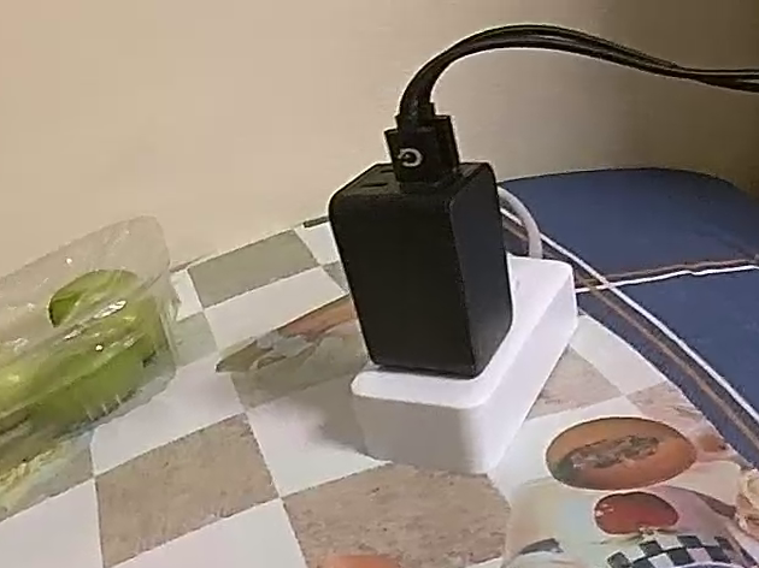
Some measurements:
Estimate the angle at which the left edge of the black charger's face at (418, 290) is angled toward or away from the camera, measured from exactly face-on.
20° away from the camera
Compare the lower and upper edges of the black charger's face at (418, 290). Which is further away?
the lower edge
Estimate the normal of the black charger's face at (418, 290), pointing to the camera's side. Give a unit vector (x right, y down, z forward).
[-0.33, 0.48, -0.81]
